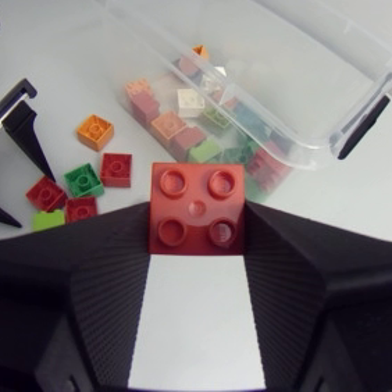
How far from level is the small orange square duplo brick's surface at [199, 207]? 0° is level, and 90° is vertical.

26 degrees.

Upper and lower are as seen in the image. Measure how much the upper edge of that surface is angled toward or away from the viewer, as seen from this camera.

Away by 1 degree.

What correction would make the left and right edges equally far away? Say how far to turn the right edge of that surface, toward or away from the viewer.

Turn it away from the viewer by 1 degree.

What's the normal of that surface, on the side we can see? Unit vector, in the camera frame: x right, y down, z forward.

[-0.02, -0.06, -1.00]

